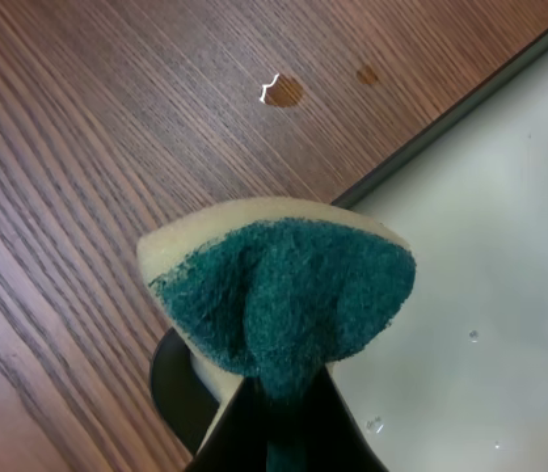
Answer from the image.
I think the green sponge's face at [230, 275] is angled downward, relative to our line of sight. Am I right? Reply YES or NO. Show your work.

Normal (right, down, forward): x=0.18, y=0.12, z=-0.98
Result: YES

